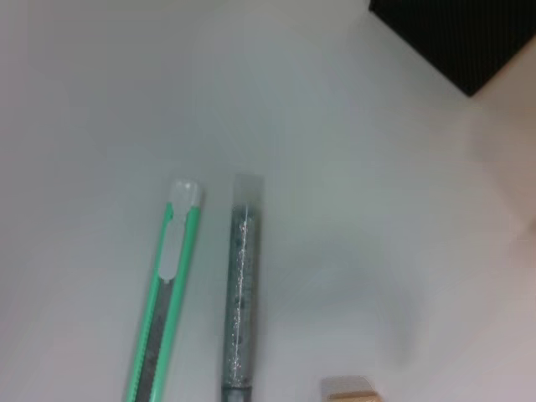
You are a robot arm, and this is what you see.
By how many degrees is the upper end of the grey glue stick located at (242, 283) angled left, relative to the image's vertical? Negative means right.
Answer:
-3
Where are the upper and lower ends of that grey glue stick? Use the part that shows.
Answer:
(247, 174) and (237, 401)
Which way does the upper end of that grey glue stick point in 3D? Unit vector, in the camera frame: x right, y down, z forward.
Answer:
(0.03, -0.96, 0.27)
